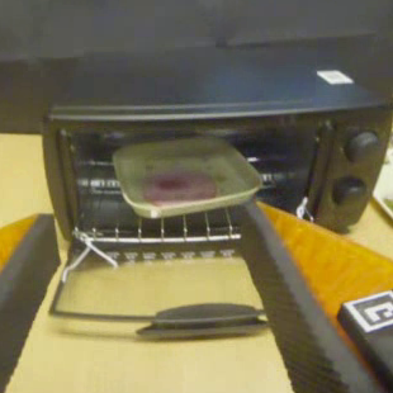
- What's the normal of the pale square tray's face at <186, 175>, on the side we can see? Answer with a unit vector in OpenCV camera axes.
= (0.02, -0.77, -0.64)
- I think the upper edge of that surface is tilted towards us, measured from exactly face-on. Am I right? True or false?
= false
